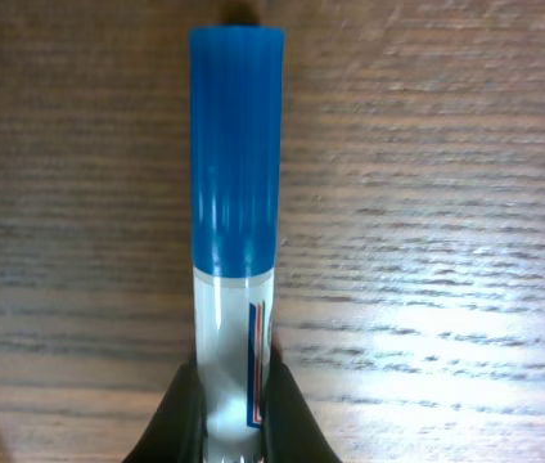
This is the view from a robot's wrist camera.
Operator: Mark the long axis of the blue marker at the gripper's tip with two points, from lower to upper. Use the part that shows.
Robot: (233, 462) and (236, 26)
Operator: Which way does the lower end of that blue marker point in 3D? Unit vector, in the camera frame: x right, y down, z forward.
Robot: (-0.03, 0.96, 0.29)
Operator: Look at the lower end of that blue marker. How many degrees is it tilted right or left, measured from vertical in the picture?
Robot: 0°.
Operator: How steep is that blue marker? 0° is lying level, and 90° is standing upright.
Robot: 5°.
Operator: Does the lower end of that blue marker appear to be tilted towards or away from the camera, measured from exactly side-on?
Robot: Away from the camera.
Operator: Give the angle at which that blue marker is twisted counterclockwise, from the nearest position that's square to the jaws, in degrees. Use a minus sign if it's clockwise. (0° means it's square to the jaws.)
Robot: 0
